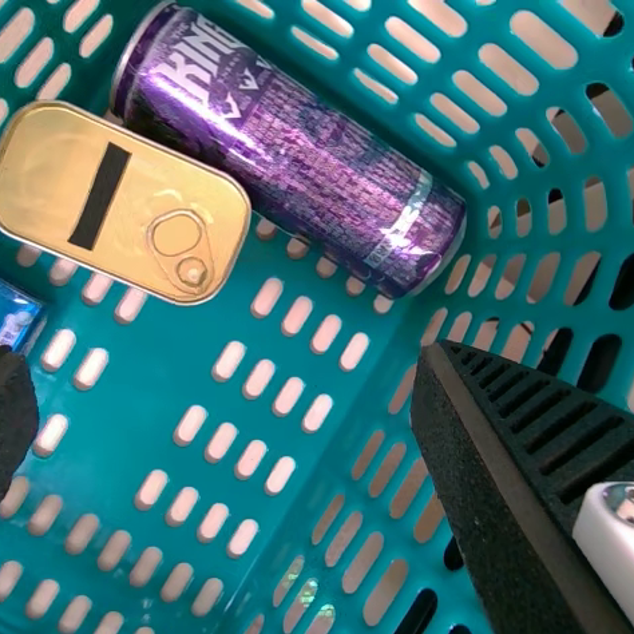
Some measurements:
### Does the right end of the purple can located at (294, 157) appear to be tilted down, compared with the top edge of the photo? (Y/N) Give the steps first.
Ends: right (443, 267); left (131, 39)
Result: Y

